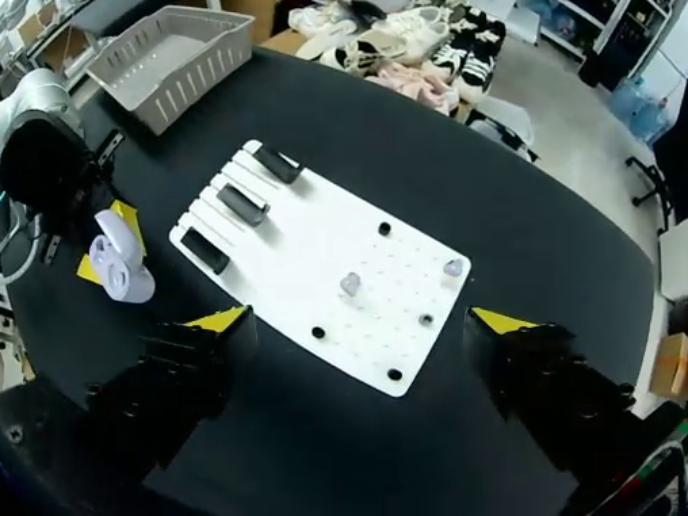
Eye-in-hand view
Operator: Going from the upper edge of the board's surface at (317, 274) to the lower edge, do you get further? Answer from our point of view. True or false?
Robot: false
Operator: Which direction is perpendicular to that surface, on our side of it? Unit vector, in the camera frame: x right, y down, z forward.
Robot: [0.01, -0.26, -0.96]
